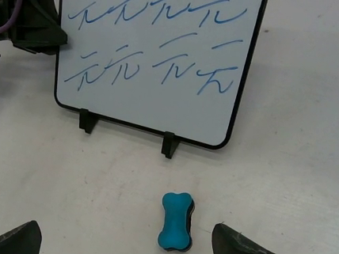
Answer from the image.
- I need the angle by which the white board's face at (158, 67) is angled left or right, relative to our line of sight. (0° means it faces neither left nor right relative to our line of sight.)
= Left by 28 degrees
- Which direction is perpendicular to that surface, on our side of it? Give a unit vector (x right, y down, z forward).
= [-0.43, 0.08, -0.90]
